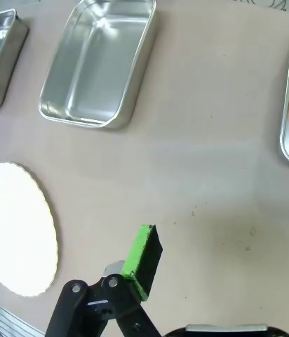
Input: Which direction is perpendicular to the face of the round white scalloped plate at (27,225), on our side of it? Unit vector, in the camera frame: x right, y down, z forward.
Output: x=-0.35, y=0.00, z=-0.94
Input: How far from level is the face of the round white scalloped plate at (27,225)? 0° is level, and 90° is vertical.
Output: 3°
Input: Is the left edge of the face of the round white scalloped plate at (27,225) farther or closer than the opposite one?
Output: farther
